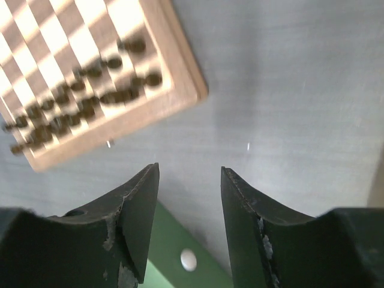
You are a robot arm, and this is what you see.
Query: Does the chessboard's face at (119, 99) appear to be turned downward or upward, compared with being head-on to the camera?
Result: Down.
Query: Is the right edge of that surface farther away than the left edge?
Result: Nope.
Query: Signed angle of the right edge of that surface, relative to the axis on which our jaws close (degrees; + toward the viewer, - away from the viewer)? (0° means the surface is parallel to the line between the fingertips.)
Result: 21
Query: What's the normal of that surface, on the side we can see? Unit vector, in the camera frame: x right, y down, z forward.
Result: x=-0.37, y=0.30, z=-0.88
